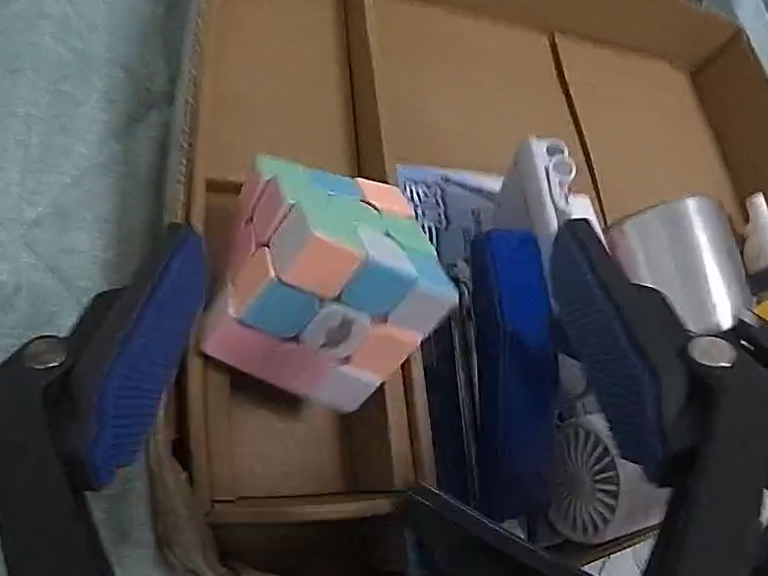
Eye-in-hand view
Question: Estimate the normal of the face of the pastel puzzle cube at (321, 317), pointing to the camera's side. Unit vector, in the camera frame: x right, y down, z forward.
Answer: x=0.23, y=0.59, z=-0.78

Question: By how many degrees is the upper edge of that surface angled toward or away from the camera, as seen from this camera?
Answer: 39° toward

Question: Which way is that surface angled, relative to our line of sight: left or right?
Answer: Right

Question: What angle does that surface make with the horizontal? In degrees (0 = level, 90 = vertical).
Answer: 56°

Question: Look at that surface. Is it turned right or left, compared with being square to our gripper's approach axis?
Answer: Right

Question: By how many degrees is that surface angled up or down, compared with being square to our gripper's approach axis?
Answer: 1° down

